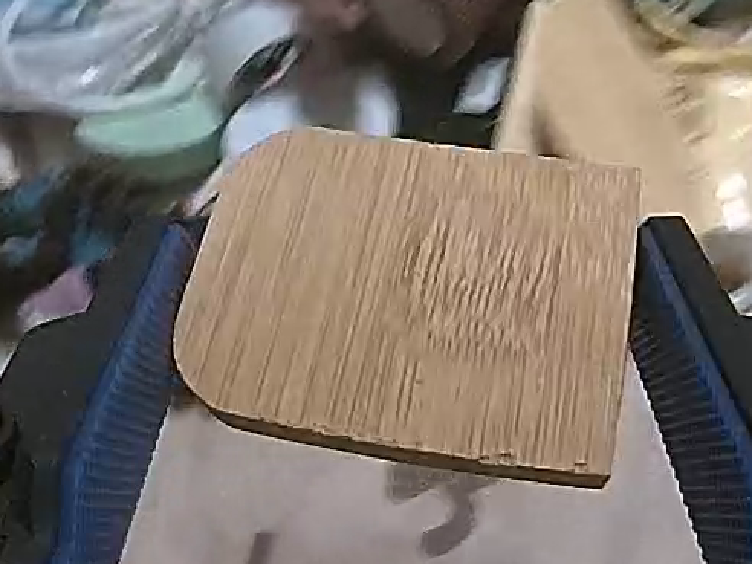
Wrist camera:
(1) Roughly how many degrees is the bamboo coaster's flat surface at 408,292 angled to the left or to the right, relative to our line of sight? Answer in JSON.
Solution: {"direction": "left", "degrees": 6}
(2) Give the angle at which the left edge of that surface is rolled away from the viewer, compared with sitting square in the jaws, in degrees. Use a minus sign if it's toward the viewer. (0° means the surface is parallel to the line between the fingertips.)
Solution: 5
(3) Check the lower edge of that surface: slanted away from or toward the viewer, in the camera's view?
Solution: toward
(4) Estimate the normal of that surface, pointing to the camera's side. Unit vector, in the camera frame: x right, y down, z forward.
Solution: x=-0.12, y=-0.44, z=-0.89
